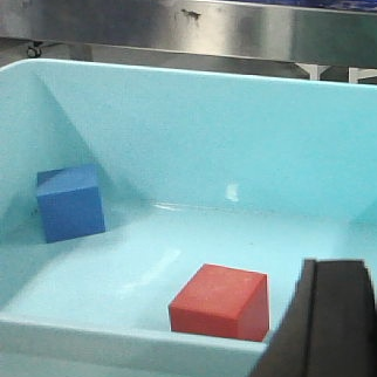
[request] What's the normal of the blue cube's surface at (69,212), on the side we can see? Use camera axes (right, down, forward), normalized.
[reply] (0.21, 0.54, -0.82)
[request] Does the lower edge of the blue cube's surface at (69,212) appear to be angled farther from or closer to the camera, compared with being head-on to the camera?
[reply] Farther from the camera.
